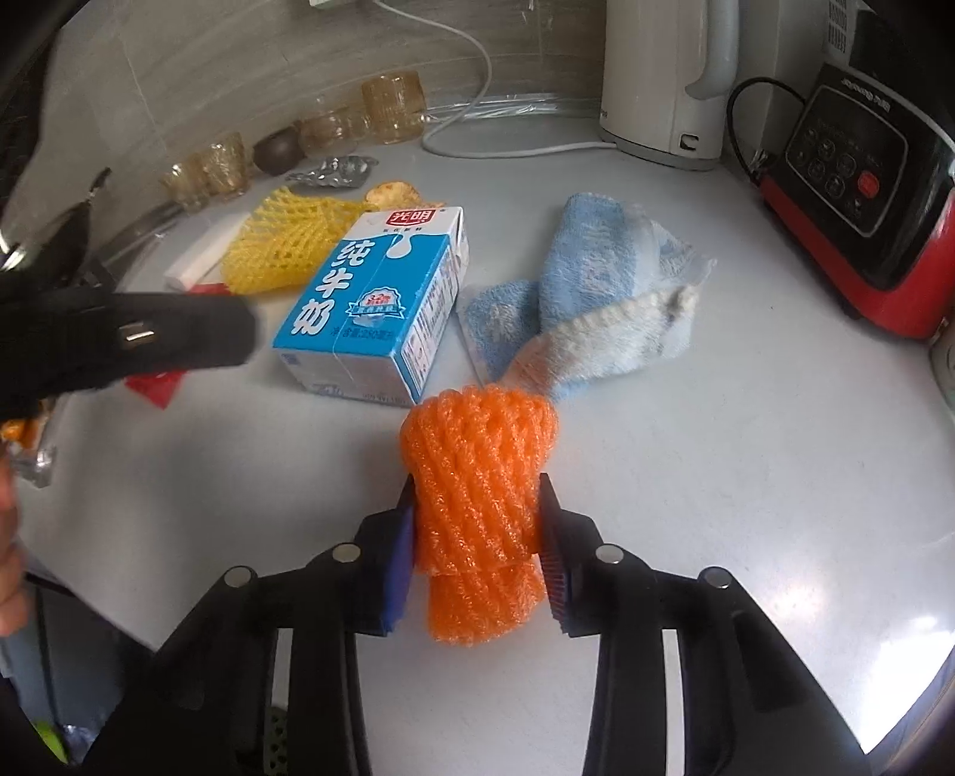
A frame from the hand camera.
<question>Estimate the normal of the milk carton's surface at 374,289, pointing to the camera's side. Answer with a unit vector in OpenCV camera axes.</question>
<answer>[-0.12, -0.53, -0.84]</answer>
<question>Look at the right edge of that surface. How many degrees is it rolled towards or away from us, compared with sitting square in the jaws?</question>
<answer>7° towards us.</answer>
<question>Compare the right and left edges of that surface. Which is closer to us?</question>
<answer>The right edge.</answer>
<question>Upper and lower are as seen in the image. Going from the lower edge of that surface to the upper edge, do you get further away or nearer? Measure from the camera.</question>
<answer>Further away.</answer>
